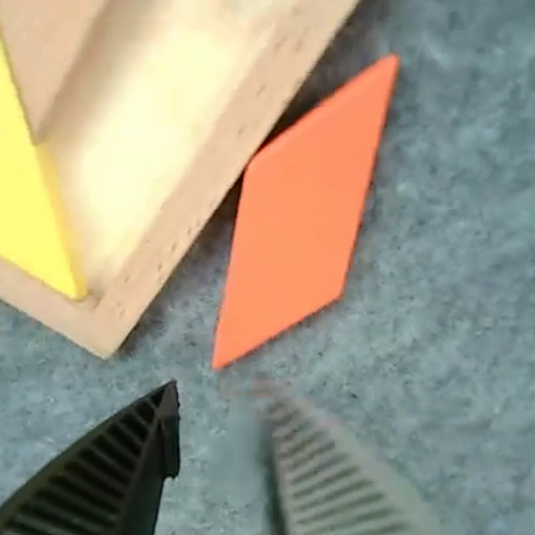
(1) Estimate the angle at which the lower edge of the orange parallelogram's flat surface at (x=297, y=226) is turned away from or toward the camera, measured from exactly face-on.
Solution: away from the camera by 17 degrees
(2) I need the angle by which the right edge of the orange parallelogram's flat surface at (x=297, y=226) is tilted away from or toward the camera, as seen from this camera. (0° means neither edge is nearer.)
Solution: away from the camera by 7 degrees
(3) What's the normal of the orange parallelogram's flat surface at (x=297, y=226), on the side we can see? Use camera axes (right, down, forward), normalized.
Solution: (0.06, 0.35, -0.93)
